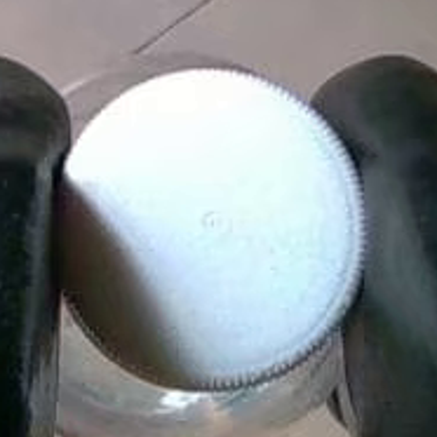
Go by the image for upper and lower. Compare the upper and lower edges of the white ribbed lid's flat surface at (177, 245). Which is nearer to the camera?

The lower edge.

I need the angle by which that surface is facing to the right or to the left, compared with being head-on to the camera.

3 deg to the left.

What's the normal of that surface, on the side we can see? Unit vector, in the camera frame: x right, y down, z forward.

(-0.02, -0.19, -0.98)

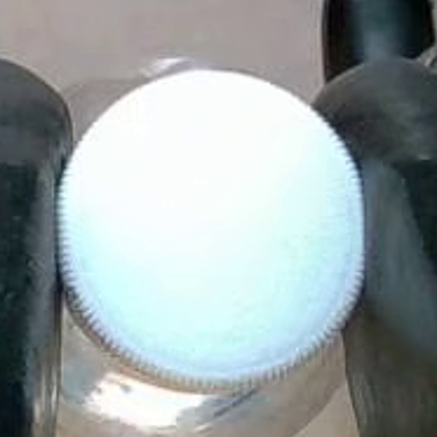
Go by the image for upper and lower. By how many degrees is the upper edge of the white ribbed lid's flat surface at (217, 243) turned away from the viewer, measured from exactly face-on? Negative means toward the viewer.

16

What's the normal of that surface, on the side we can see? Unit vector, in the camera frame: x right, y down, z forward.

(0.08, -0.29, -0.95)

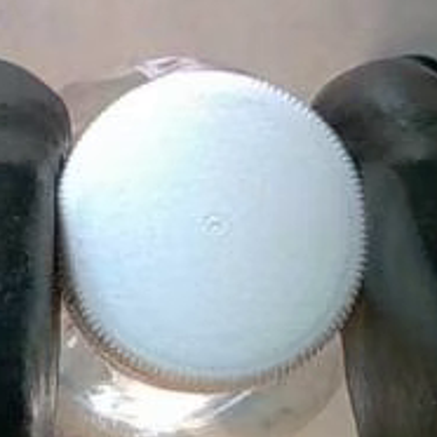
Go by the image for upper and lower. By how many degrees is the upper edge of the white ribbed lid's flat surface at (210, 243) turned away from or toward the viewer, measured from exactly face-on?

8 deg away from the viewer.

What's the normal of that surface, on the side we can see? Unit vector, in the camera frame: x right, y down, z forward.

(0.12, -0.16, -0.98)

